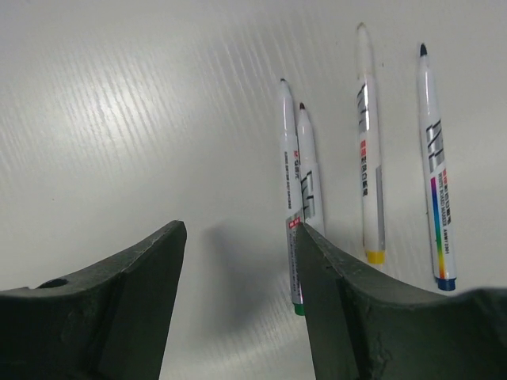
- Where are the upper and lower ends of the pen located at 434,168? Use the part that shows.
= 421,44 and 446,290
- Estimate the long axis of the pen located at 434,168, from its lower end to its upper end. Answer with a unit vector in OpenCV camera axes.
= x=-0.12, y=-0.99, z=-0.03
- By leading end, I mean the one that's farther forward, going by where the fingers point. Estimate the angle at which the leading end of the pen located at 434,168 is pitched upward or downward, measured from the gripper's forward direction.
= upward by 42°
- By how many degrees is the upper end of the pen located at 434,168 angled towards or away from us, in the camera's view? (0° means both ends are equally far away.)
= towards us by 2°
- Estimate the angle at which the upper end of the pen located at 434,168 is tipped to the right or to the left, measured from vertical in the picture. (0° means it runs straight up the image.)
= to the left by 6°
